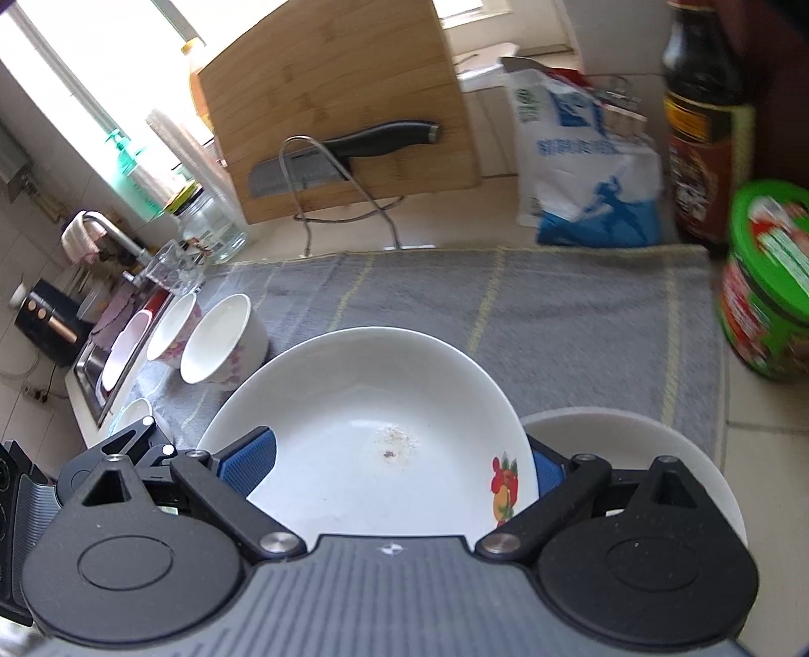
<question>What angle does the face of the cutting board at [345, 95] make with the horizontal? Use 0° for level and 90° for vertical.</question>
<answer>66 degrees</answer>
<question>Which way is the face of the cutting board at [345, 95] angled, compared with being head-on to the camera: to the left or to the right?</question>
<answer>left</answer>
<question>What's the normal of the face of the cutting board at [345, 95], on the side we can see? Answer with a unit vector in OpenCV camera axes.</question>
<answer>[-0.52, 0.52, -0.68]</answer>
